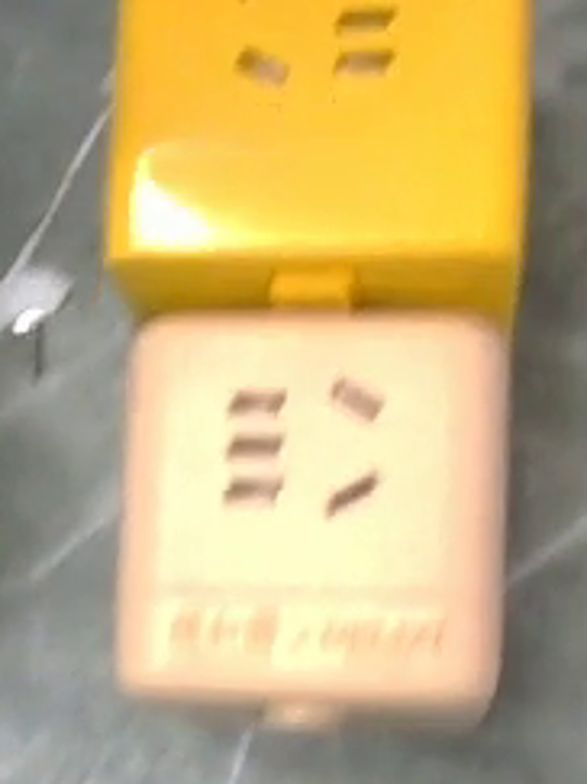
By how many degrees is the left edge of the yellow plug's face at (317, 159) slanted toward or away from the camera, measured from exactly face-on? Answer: away by 6 deg
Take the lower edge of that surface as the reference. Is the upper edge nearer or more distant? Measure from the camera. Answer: more distant
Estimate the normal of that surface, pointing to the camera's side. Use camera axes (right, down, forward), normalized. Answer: [-0.11, -0.31, -0.94]
